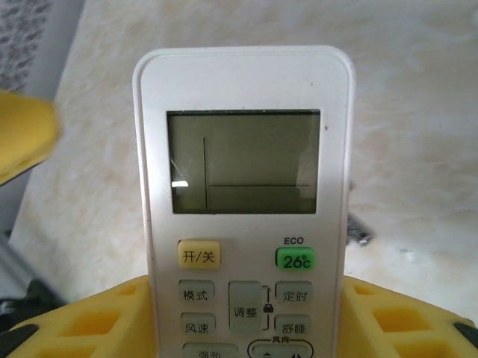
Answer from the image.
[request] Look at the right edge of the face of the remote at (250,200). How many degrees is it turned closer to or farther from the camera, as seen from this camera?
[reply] closer by 2 degrees
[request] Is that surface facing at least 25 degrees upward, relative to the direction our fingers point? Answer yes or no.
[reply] no
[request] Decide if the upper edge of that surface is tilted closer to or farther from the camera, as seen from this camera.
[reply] closer
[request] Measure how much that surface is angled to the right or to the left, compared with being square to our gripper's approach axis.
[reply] left by 4 degrees
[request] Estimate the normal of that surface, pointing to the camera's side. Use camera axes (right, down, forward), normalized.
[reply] [-0.06, 0.15, -0.99]
